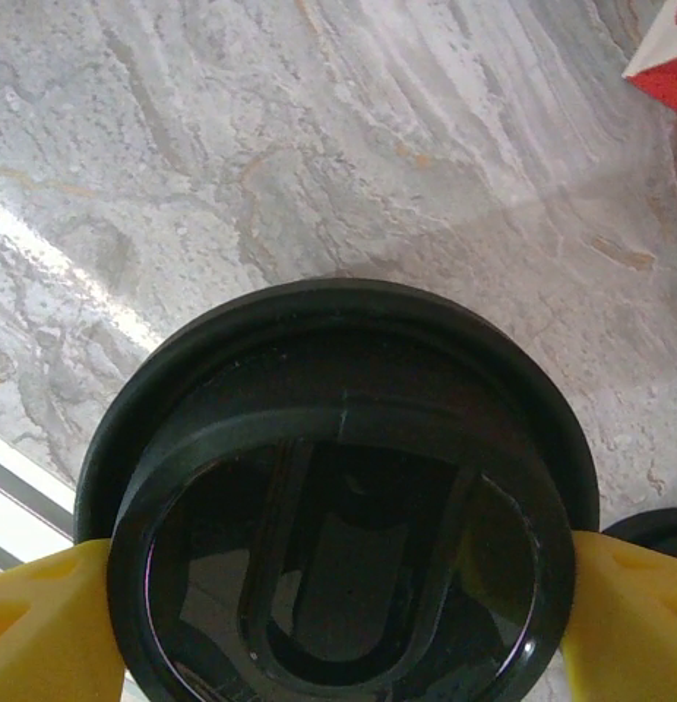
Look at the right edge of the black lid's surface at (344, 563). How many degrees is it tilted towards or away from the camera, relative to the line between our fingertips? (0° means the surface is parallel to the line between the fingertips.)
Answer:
1 degree away from the camera.
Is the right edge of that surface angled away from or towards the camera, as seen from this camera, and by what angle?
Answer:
2 degrees away from the camera.
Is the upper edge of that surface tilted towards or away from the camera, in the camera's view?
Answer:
Towards the camera.
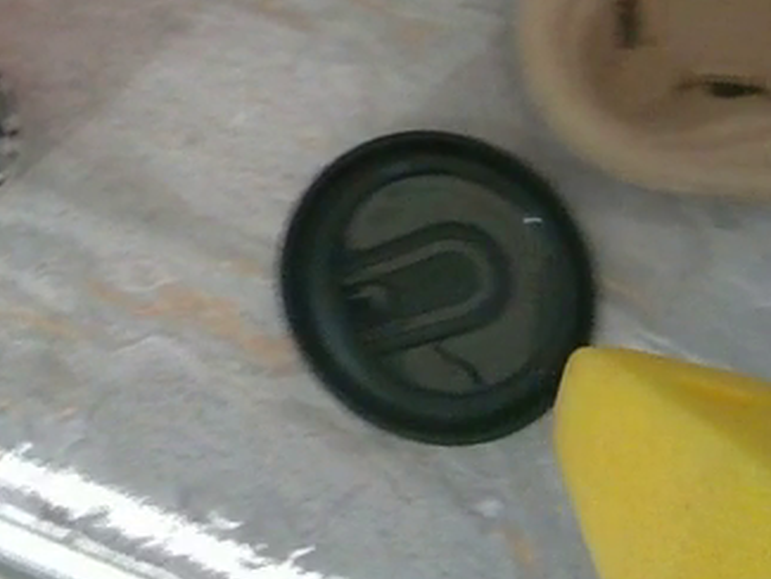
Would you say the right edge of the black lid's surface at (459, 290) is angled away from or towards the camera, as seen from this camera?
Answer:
Away from the camera.
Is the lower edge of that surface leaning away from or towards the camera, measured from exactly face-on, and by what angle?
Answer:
4 degrees towards the camera.
